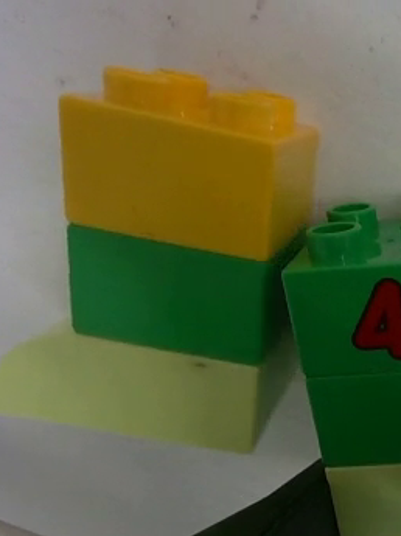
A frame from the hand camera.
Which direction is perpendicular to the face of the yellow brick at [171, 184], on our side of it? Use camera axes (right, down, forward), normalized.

[-0.34, 0.26, -0.90]

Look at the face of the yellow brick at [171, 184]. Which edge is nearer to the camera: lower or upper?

Upper.

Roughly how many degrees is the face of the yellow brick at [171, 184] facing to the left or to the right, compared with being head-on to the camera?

Left by 22 degrees.

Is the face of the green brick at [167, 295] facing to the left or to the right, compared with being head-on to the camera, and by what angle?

Left by 24 degrees.

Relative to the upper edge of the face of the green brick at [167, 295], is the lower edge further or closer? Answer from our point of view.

Further.

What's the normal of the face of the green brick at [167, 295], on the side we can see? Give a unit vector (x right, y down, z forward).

[-0.35, 0.29, -0.89]

